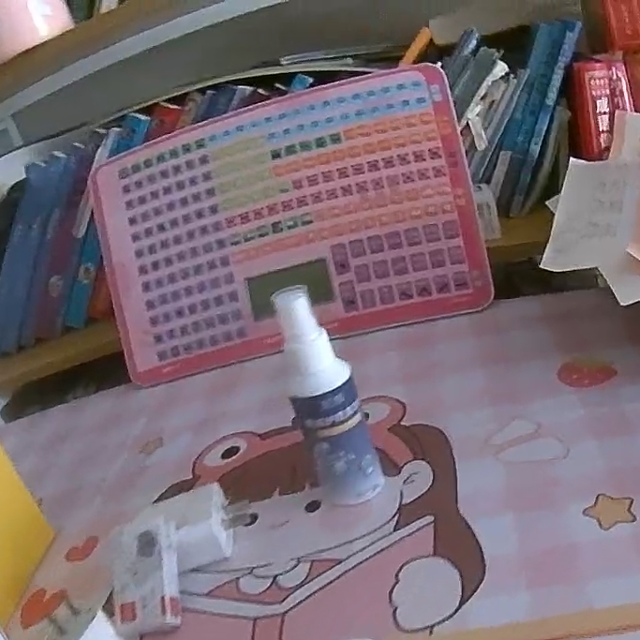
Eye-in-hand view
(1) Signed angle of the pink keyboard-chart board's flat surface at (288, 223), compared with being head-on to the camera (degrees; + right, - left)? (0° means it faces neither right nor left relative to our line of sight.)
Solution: -16
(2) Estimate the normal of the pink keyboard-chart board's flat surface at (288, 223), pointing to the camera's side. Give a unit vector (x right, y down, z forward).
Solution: x=-0.23, y=-0.01, z=-0.97
